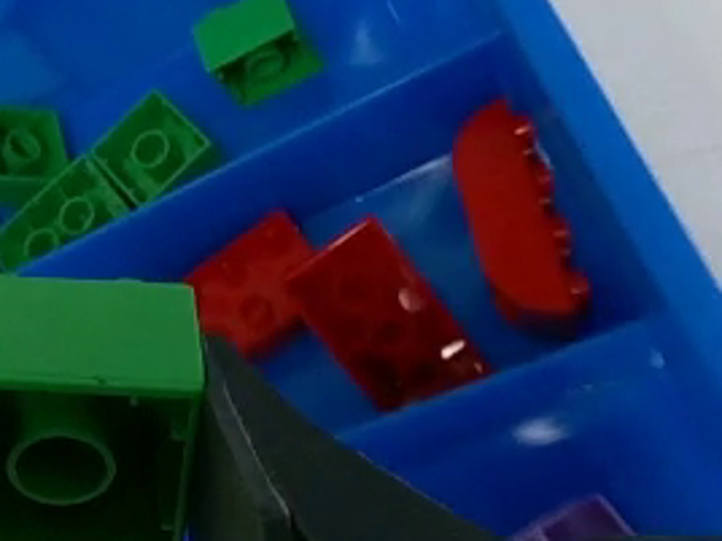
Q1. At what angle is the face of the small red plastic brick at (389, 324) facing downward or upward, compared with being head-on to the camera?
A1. 26 degrees down.

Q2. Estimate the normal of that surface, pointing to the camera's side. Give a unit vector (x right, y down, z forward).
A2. x=-0.02, y=0.39, z=-0.92

